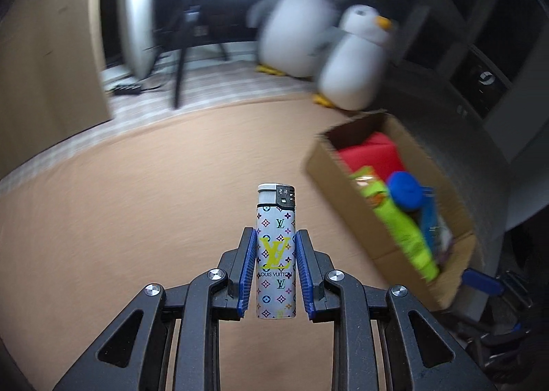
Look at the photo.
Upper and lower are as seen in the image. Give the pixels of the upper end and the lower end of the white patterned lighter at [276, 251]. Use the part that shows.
[275, 183] and [276, 319]
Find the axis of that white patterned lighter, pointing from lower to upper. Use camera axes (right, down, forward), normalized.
(0.00, -0.95, 0.32)
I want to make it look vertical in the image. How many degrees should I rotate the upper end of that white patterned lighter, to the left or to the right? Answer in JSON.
{"turn": "none", "degrees": 0}
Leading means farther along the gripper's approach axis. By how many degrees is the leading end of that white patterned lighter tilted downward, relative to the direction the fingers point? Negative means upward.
-51
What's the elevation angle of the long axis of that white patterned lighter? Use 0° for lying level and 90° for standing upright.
9°
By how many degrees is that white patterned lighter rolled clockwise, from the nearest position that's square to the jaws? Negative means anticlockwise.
-1
